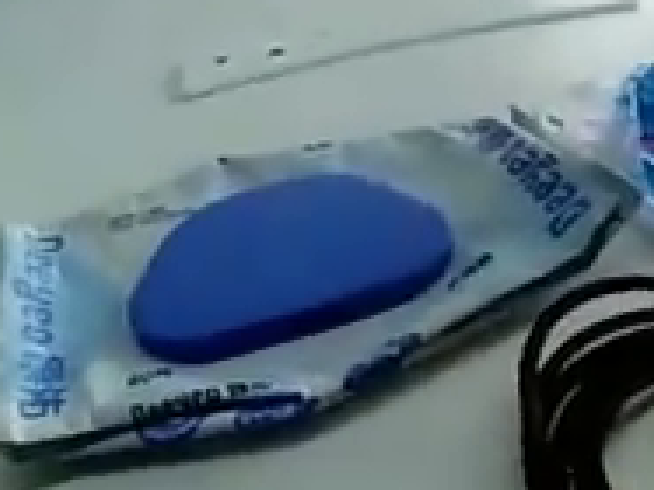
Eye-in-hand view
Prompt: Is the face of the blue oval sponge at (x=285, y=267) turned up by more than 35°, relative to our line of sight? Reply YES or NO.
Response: YES

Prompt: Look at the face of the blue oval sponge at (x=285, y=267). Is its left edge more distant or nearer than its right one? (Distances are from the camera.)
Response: More distant

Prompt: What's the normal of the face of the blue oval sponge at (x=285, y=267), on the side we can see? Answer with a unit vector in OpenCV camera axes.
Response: x=-0.13, y=-0.77, z=-0.63

